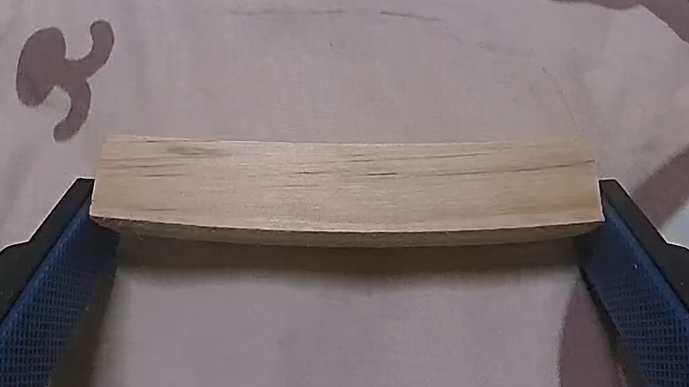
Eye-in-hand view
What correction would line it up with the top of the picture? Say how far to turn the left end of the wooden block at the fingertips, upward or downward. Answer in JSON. {"turn": "down", "degrees": 2}
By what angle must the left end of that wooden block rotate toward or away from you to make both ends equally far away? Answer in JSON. {"turn": "toward", "degrees": 2}
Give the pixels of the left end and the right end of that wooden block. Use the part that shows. <91, 177> and <601, 193>
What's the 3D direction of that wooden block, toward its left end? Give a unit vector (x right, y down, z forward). x=-1.00, y=-0.03, z=0.03
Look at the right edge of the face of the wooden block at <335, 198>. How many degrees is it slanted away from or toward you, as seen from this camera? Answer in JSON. {"direction": "toward", "degrees": 2}
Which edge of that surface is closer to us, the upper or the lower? The lower edge.
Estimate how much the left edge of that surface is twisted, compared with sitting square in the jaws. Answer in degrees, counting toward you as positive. -1
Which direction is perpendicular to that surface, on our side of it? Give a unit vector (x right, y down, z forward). x=-0.02, y=-0.34, z=-0.94
